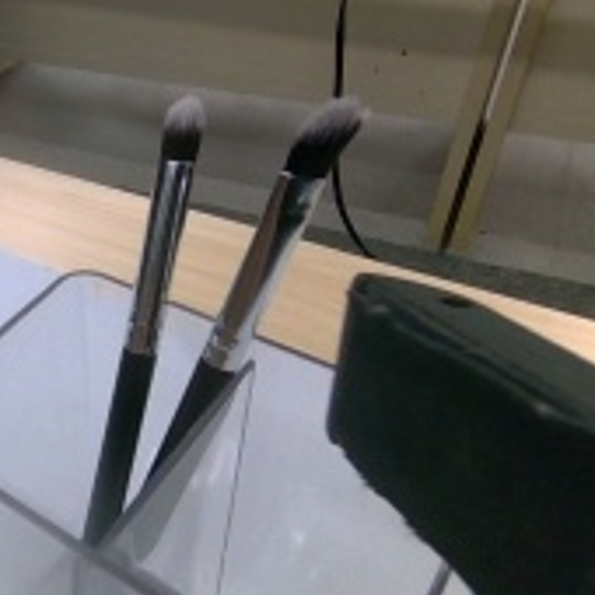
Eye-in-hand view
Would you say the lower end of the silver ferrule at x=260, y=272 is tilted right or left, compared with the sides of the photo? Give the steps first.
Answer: Ends: lower x=217, y=367; upper x=305, y=173
Result: left
